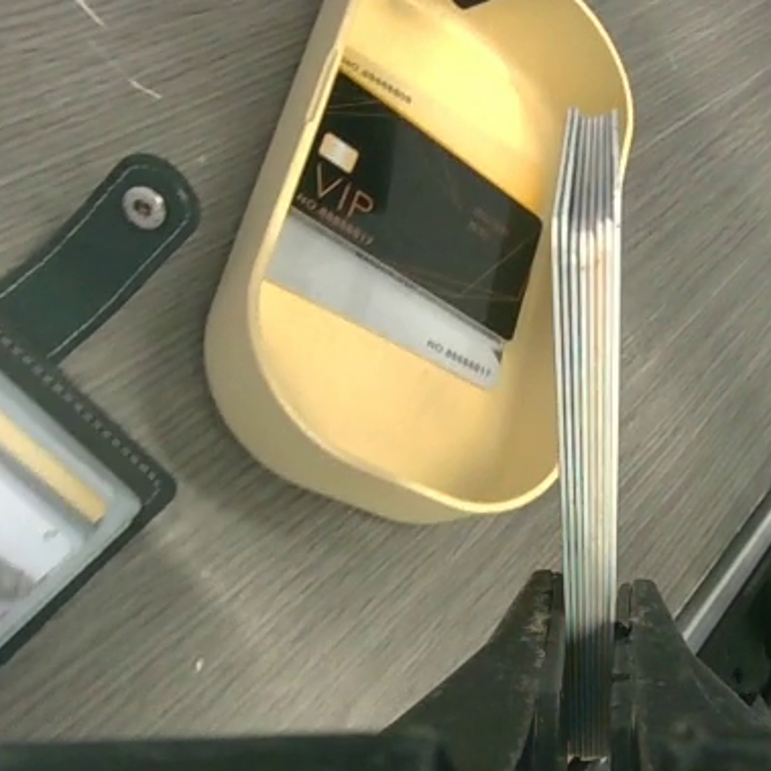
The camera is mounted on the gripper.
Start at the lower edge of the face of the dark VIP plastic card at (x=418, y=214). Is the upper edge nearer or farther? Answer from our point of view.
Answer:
farther
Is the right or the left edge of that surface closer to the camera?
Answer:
left
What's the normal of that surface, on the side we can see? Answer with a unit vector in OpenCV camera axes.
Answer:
x=0.47, y=-0.26, z=-0.85
